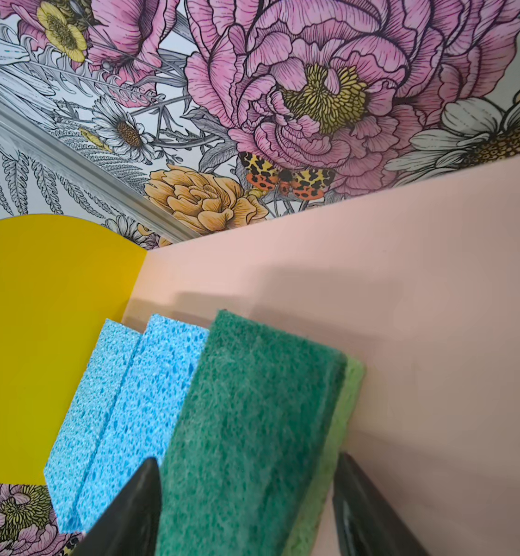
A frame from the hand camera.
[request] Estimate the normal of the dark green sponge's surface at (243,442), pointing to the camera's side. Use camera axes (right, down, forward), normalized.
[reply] x=-0.65, y=-0.40, z=-0.64
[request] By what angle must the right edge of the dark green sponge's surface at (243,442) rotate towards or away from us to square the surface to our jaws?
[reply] turn it away from us by 43°
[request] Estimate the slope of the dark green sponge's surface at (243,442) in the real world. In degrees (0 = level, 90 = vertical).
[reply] 1°
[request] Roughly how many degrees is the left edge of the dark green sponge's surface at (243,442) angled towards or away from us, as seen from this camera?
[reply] away by 43°
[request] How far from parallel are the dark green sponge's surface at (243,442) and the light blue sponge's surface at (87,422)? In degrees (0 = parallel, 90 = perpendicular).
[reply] 1°
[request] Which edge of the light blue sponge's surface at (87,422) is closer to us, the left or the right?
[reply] right
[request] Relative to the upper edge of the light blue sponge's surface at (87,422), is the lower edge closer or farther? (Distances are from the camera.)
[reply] closer
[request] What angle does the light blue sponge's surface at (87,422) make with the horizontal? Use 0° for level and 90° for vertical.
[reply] 1°
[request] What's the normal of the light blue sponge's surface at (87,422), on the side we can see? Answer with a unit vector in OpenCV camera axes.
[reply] x=-0.67, y=-0.40, z=-0.63
